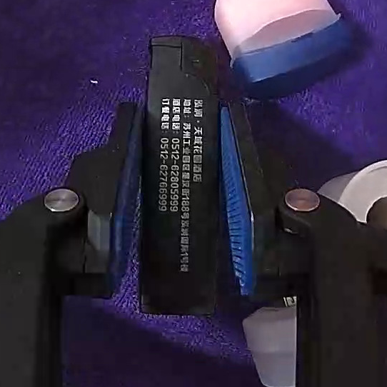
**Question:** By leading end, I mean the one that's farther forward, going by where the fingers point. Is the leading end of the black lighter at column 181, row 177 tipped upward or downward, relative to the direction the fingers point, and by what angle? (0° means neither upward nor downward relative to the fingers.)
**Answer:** Up by 51 degrees.

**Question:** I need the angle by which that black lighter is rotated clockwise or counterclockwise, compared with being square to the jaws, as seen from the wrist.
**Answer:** 0 degrees.

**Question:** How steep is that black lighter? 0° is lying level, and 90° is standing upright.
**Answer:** 1 degree.

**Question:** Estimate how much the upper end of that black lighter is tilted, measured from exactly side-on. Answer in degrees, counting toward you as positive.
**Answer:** -2

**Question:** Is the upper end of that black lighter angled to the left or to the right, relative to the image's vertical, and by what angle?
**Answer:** 0 degrees.

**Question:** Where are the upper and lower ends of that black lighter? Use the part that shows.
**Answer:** column 181, row 36 and column 181, row 317

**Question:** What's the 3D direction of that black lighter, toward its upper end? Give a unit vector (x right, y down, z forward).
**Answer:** (0.00, -1.00, -0.01)

